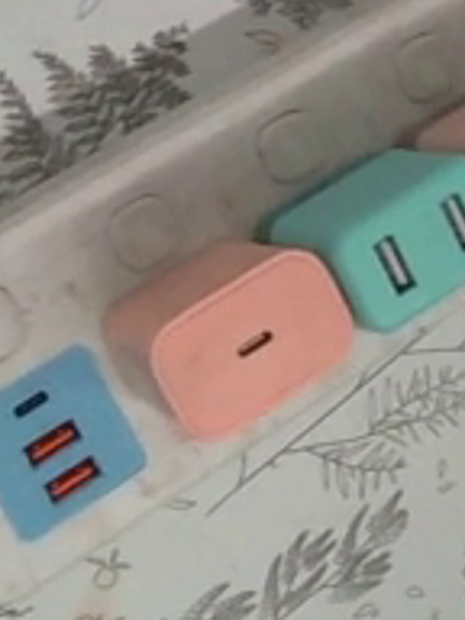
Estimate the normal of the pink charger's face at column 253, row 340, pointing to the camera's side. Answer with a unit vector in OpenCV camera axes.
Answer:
[0.34, 0.13, -0.93]
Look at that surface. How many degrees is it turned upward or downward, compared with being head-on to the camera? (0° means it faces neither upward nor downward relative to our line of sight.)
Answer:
9 deg down
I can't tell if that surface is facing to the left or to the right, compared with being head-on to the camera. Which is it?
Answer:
right
